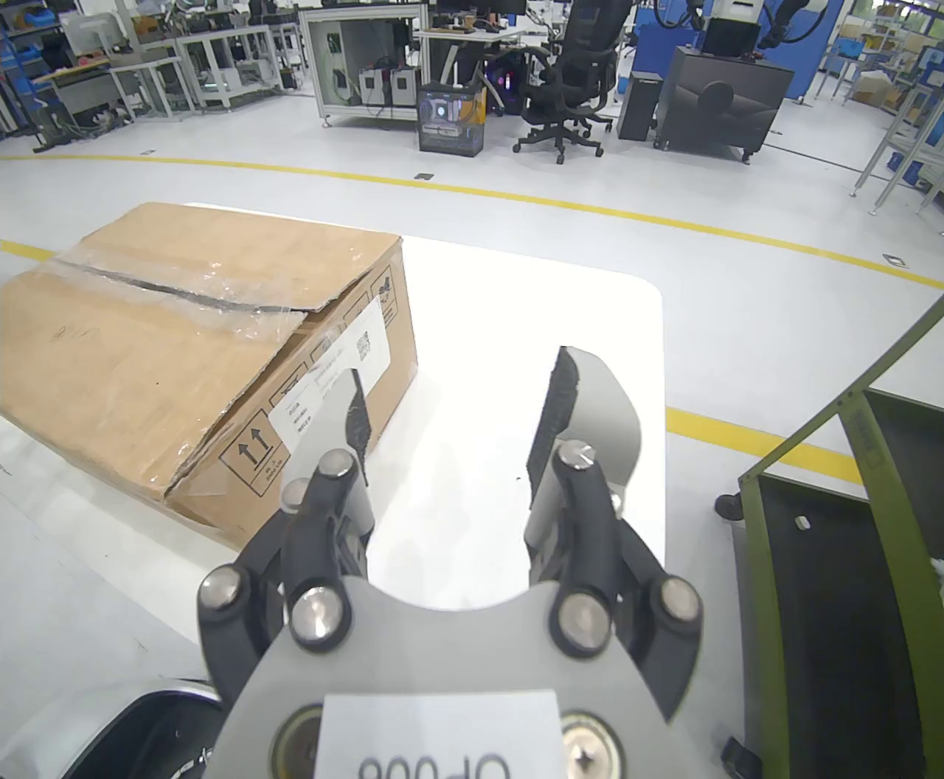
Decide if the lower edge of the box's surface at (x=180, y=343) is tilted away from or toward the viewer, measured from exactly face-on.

toward

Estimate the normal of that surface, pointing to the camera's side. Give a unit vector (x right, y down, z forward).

x=0.01, y=-0.62, z=-0.79

